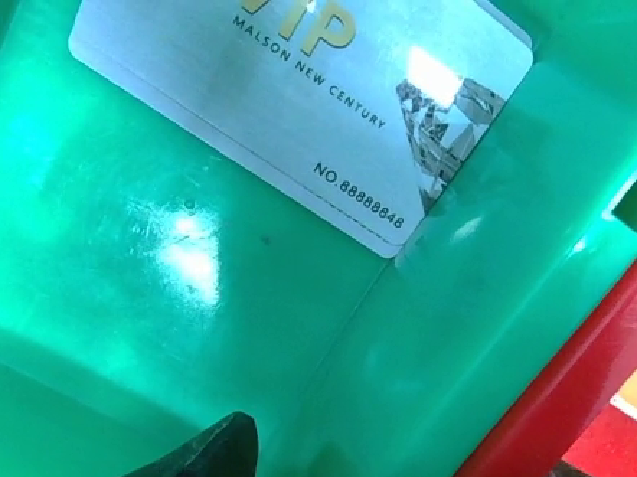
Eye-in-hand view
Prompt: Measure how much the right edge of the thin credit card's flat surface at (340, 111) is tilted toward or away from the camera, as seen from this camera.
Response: toward the camera by 2°

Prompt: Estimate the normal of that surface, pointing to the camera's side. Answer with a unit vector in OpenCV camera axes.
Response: (-0.06, 0.24, -0.97)

